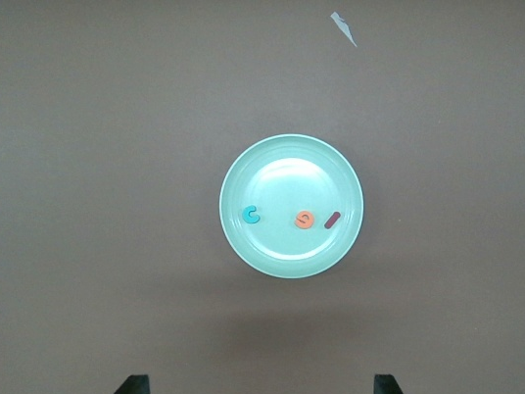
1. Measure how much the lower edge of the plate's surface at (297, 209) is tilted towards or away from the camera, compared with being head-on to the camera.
away from the camera by 2°
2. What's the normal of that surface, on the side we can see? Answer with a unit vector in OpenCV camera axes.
(-0.07, 0.00, -1.00)
